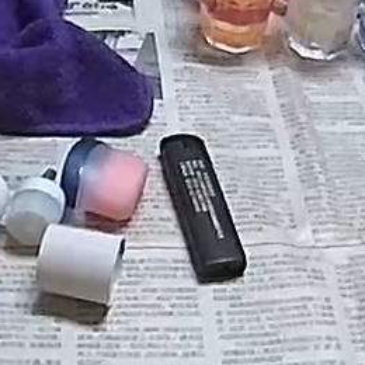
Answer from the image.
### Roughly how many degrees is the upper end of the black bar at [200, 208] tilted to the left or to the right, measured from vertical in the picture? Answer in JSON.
{"direction": "left", "degrees": 19}

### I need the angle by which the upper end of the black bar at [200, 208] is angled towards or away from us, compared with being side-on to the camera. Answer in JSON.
{"direction": "away", "degrees": 37}

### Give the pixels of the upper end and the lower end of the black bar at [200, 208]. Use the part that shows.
[175, 133] and [225, 282]

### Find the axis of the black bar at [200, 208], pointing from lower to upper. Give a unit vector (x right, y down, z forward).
[-0.25, -0.74, 0.63]

